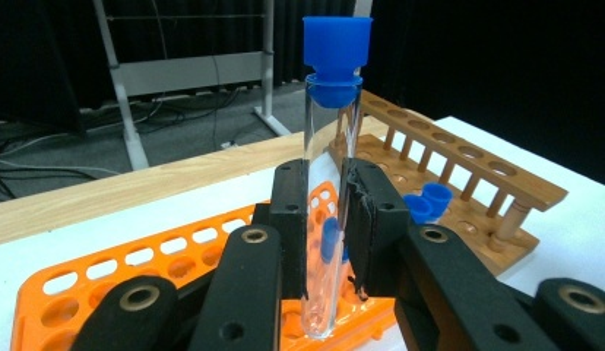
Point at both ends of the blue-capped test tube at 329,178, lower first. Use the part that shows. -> 321,338 and 336,18
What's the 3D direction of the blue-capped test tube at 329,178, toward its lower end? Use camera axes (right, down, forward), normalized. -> x=0.00, y=0.90, z=0.44
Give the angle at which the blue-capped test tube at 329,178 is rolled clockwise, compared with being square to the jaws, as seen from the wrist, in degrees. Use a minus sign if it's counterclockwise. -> 0
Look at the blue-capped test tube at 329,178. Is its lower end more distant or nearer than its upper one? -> more distant
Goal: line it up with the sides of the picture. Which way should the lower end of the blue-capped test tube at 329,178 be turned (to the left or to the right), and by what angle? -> turn it 3° to the right
